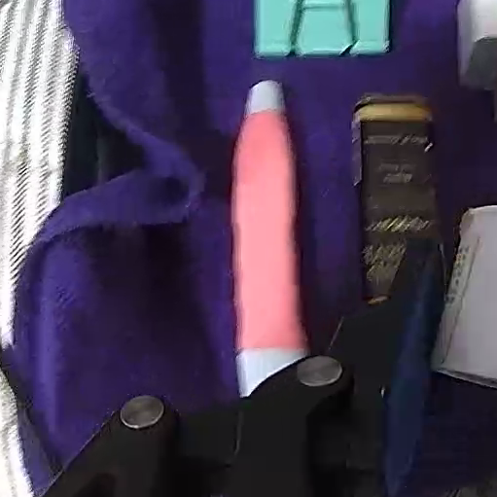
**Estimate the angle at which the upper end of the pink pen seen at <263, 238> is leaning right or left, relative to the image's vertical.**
left by 2 degrees

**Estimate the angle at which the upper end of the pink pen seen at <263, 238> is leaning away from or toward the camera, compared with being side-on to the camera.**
away by 22 degrees

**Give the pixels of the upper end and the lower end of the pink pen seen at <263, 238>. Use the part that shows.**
<264, 80> and <273, 395>

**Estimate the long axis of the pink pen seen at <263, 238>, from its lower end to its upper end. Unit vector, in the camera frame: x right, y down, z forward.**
(0.00, -0.94, 0.33)

